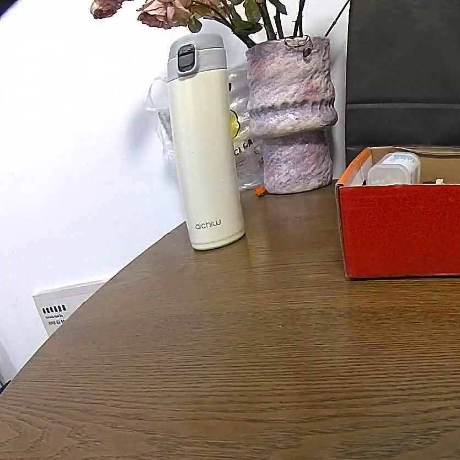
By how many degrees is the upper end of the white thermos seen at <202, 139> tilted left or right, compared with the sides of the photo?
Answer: 4° left
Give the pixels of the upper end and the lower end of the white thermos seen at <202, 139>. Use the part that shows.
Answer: <200, 31> and <216, 249>
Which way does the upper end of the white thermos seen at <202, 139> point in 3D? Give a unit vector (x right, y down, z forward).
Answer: x=-0.18, y=-0.95, z=-0.27
